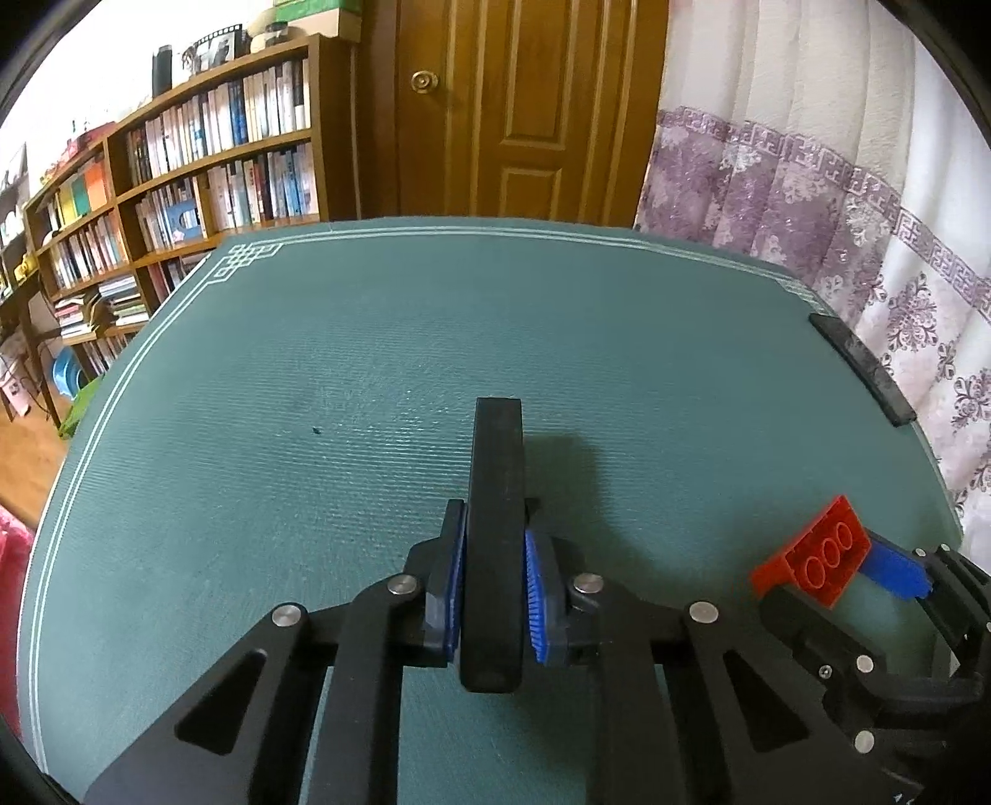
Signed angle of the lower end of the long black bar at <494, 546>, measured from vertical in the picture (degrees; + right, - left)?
-2

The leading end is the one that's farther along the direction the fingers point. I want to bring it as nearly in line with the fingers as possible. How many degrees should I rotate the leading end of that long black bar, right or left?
Turn it left by 3 degrees

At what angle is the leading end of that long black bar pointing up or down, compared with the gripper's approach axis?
Up by 34 degrees

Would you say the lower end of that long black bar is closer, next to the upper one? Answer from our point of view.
Yes

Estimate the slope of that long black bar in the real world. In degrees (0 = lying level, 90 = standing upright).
1 degree

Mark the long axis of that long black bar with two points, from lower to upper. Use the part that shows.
<488, 693> and <499, 397>

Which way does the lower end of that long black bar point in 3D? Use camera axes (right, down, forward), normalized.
[-0.03, 0.74, -0.68]

